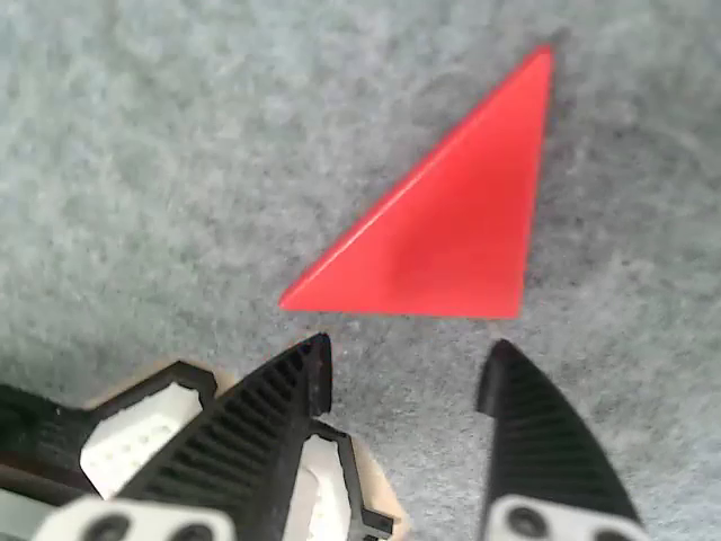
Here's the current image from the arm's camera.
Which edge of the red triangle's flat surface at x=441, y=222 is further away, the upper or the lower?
Lower.
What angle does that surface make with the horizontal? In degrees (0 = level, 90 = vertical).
1°.
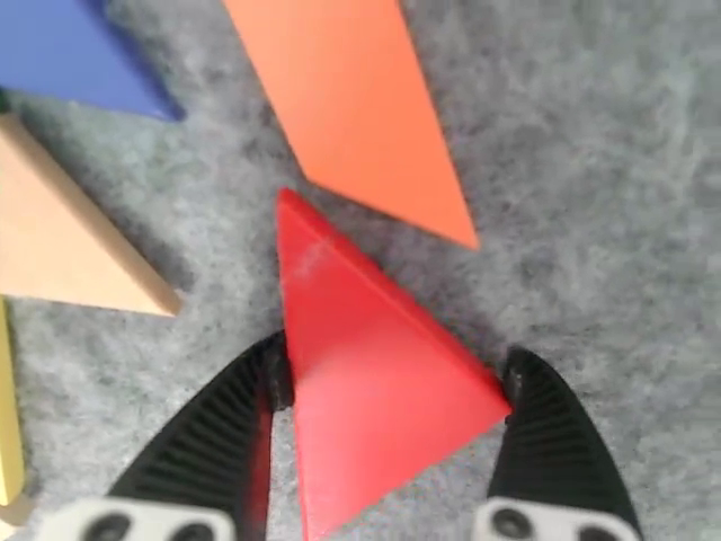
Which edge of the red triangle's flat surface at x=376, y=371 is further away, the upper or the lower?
Lower.
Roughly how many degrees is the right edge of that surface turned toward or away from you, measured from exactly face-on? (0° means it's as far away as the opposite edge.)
Toward by 9°.
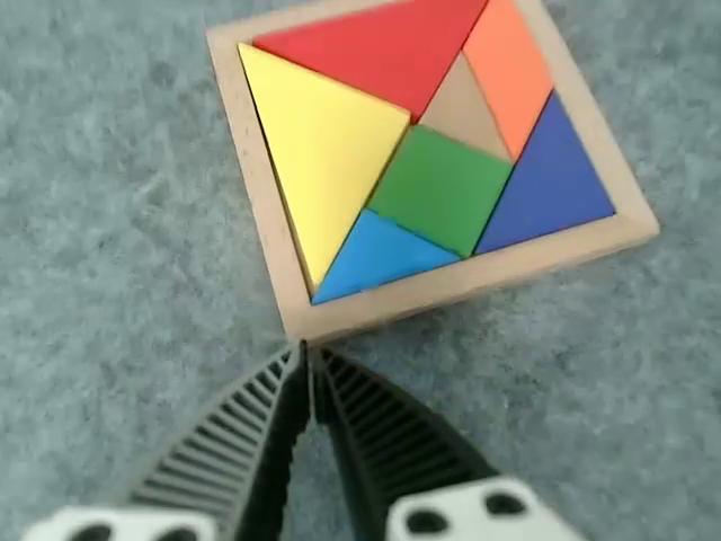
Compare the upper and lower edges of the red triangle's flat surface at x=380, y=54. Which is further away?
Upper.
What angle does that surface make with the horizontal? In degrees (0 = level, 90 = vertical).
1°.
